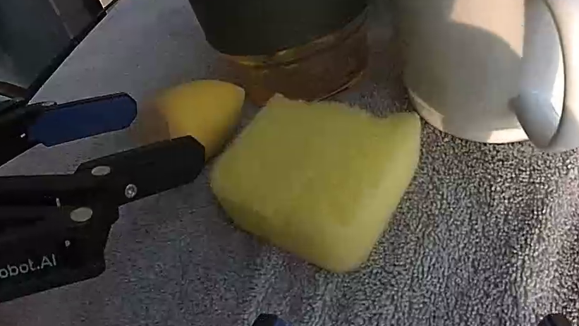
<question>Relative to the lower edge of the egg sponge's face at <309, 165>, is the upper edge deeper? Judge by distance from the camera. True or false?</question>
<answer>true</answer>
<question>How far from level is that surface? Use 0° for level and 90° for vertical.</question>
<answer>4 deg</answer>
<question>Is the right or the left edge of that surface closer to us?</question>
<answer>right</answer>
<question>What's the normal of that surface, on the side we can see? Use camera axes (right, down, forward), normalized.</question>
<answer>[-0.30, -0.58, -0.76]</answer>
